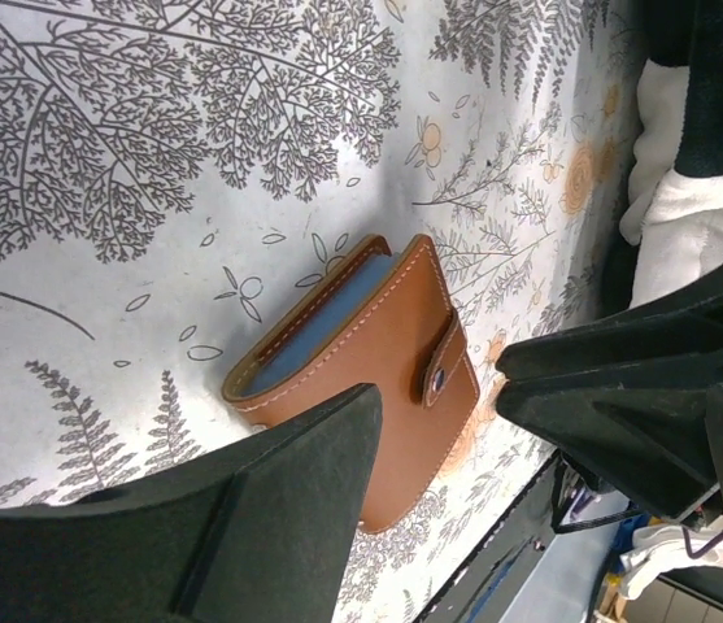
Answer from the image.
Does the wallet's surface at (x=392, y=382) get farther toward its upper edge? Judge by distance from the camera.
Nope

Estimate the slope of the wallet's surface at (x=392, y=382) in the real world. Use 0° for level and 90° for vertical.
1 degree

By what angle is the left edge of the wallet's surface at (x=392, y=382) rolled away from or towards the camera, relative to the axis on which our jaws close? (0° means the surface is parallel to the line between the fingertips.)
Towards the camera by 61 degrees

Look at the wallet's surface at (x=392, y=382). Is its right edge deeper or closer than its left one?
Deeper

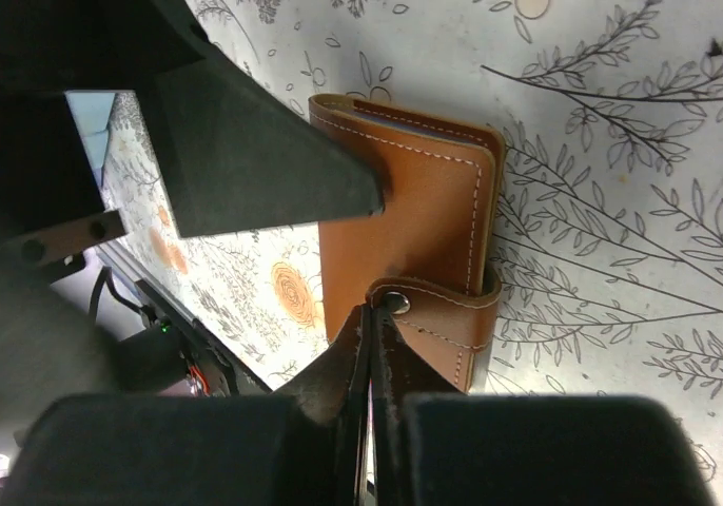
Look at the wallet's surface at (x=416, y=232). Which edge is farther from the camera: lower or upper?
The lower edge

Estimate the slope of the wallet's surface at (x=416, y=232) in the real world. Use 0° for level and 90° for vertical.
7 degrees

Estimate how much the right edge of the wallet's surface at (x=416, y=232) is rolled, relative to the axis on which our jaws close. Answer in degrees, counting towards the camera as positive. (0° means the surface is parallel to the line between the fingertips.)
38

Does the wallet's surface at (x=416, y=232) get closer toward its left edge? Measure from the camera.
Nope

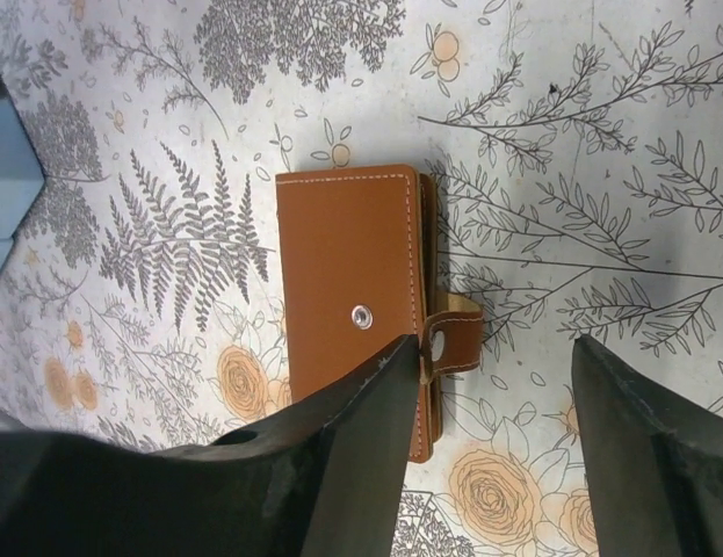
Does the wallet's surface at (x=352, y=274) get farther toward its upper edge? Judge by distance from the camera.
Nope

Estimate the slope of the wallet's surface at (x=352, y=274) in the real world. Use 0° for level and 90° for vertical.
1 degree

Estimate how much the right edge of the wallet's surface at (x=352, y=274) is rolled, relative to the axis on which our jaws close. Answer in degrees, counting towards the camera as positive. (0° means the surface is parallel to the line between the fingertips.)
27

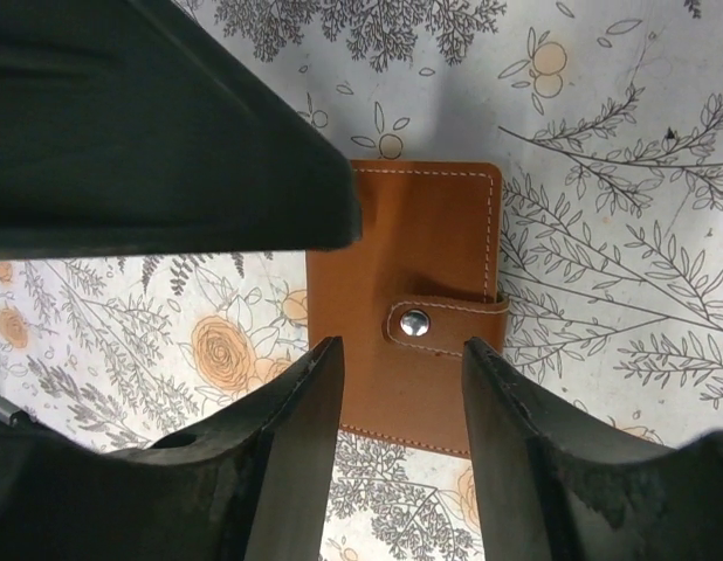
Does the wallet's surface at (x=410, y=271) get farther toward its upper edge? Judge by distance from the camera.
Nope

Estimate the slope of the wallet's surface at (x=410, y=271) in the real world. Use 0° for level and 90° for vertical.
5 degrees

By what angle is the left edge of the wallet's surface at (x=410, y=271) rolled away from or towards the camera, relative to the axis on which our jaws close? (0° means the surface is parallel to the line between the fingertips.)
Away from the camera by 19 degrees

